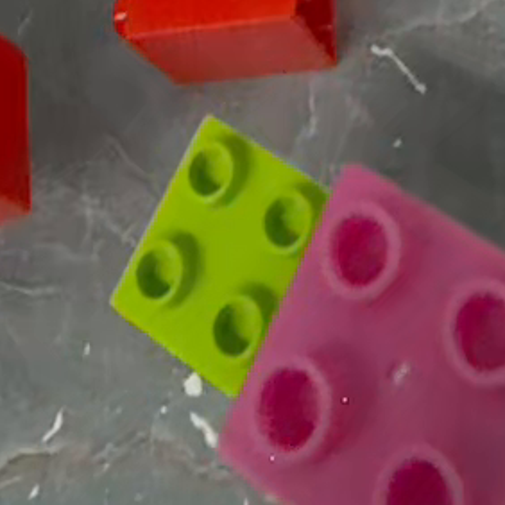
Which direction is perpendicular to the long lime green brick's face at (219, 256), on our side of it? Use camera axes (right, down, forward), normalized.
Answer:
[-0.35, -0.15, -0.92]
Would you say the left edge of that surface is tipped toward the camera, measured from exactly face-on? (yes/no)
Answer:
no
